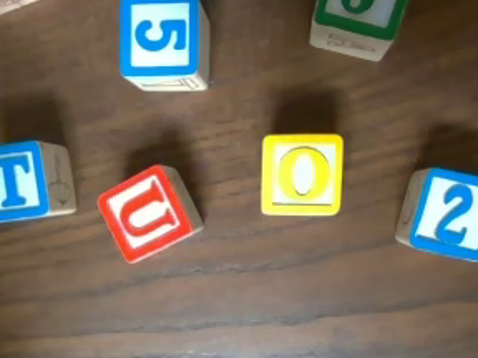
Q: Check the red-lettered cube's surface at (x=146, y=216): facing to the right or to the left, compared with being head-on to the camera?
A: To the left
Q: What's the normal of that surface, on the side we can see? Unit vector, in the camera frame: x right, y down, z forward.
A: [-0.09, -0.03, -1.00]
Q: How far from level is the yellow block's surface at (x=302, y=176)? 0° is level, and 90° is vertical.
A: 2 degrees
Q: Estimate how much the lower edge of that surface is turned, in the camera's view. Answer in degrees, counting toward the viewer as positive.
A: 1
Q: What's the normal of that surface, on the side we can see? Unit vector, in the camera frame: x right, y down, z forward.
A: [-0.12, -0.01, -0.99]
